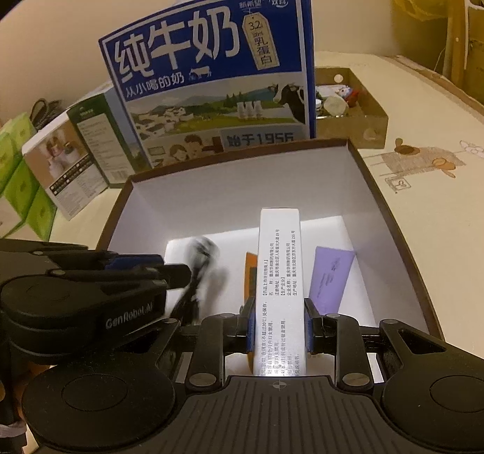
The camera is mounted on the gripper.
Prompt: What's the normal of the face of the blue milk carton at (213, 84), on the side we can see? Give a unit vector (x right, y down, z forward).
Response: (-0.19, 0.75, -0.63)

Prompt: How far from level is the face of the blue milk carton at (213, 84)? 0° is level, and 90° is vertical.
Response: 88 degrees

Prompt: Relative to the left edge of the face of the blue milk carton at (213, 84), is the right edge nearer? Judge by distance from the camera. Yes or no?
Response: Yes

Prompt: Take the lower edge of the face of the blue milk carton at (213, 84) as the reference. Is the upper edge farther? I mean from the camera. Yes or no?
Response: No

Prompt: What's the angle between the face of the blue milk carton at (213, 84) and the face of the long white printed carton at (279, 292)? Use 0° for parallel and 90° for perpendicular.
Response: 86 degrees

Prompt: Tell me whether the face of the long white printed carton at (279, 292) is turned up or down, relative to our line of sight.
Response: Up

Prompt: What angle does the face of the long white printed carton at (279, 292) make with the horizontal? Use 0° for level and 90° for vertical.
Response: 8 degrees

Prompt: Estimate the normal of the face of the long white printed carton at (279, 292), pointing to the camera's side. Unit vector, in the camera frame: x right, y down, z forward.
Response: (-0.10, -0.59, -0.80)

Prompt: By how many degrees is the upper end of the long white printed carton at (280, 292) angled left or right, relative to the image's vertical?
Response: 1 degree right

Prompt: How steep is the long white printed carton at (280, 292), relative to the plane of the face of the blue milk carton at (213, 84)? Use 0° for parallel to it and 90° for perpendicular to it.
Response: 83 degrees

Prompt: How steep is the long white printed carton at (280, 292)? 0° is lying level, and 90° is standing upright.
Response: 3 degrees

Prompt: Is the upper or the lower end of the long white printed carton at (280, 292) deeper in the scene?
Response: The upper end

